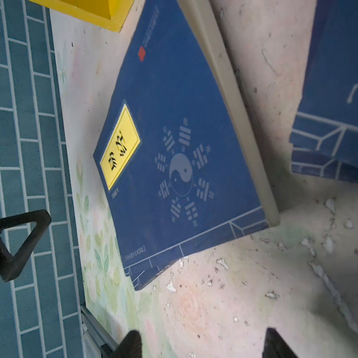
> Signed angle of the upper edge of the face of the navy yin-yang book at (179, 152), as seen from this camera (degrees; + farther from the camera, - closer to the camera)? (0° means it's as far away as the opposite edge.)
-5
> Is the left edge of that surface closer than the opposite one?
No.
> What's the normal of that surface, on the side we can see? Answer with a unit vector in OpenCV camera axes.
(-0.81, 0.12, -0.57)
